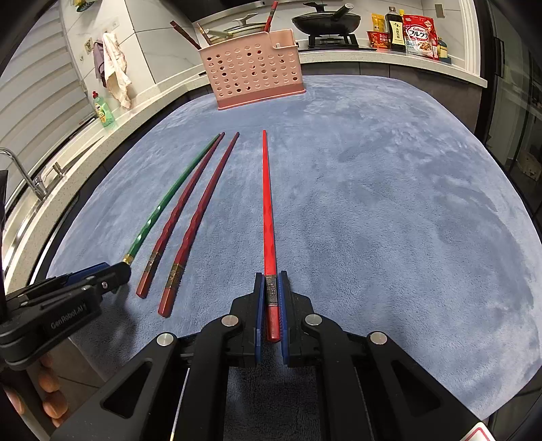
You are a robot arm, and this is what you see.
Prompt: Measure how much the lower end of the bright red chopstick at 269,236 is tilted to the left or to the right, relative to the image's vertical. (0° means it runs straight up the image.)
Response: Right by 3°

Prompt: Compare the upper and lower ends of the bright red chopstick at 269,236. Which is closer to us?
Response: Lower

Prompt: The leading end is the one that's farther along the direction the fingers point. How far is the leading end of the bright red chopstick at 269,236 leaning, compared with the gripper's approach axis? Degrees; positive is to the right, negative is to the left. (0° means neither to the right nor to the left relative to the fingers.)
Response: -3

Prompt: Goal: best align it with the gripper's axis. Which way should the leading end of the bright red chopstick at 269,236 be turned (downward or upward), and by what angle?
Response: Turn it down by 34°

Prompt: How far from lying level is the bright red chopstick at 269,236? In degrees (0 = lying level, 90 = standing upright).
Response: 2°

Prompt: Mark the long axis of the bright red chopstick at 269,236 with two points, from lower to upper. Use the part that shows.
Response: 274,342 and 264,130

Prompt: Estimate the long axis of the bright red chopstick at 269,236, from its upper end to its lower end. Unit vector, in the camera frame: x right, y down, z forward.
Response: x=0.04, y=0.73, z=-0.69

